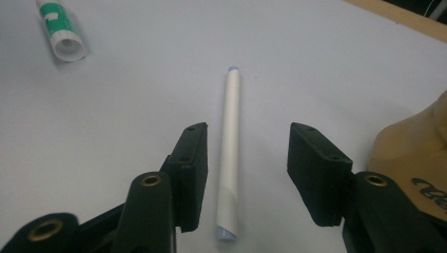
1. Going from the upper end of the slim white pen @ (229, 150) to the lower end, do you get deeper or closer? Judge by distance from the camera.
closer
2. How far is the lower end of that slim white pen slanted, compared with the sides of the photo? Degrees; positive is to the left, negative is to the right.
3
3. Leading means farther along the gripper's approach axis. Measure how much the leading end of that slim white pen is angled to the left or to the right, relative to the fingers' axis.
4 deg to the right
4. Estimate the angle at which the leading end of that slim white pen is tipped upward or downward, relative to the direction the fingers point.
37 deg upward
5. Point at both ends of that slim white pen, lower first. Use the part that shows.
(225, 240) and (234, 66)
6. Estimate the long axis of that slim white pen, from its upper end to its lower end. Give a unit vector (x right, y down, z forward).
x=-0.06, y=0.81, z=-0.58
